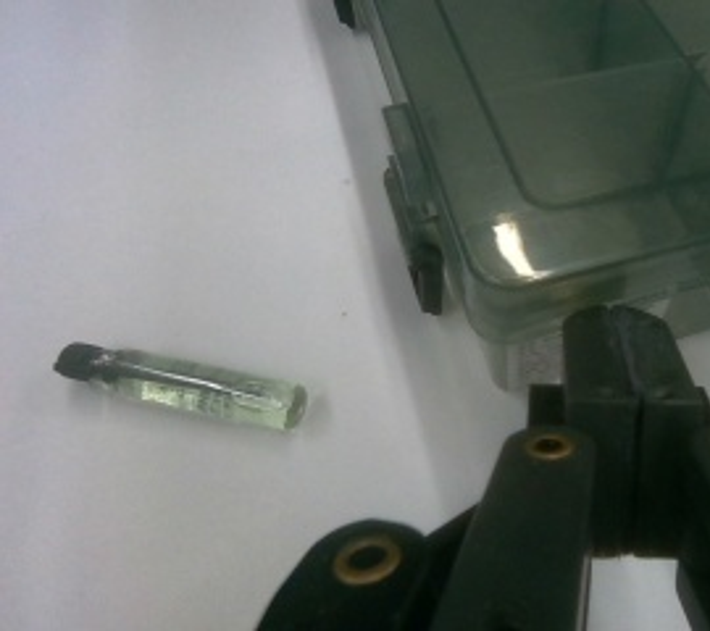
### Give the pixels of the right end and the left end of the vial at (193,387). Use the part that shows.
(304,414) and (58,355)

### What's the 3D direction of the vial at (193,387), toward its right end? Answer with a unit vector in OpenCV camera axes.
x=0.92, y=0.23, z=-0.32

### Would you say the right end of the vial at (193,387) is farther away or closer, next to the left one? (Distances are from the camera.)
Closer.

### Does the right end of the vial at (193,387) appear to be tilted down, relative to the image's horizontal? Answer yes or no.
Yes.

